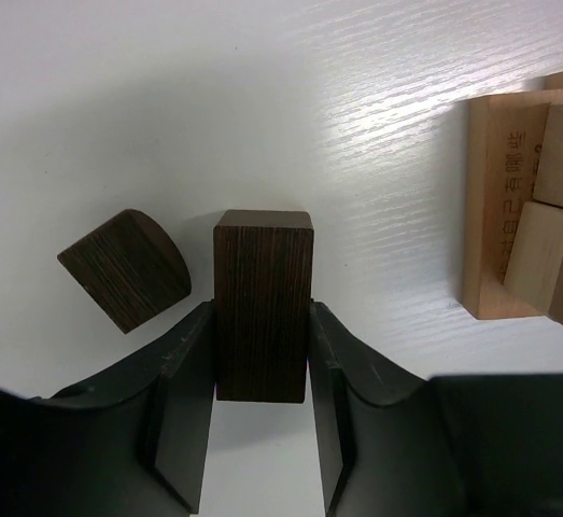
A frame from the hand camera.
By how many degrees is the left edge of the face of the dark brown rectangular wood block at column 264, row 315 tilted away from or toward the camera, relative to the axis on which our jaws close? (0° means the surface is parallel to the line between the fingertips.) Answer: 2 deg away
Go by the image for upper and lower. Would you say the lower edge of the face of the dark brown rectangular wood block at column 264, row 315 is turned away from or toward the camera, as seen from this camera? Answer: Away
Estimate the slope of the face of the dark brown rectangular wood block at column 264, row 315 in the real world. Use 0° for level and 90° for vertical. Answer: 1 deg
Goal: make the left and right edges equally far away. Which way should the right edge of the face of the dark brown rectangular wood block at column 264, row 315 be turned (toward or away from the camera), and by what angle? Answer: Turn it 4 deg away from the camera
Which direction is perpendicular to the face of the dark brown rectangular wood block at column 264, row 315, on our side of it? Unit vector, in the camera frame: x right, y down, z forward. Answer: (-0.03, 0.26, -0.96)
